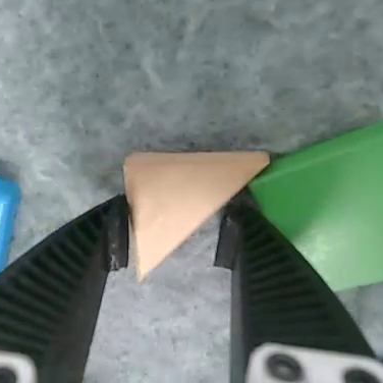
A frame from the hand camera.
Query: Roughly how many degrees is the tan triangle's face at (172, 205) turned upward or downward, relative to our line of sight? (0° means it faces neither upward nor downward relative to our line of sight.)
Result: downward by 22°
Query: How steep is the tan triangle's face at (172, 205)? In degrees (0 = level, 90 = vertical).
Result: 6°
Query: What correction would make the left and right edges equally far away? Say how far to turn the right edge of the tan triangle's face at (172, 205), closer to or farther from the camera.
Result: turn it farther from the camera by 7°
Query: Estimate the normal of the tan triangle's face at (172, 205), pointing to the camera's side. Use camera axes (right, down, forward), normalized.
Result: (-0.07, 0.35, -0.93)
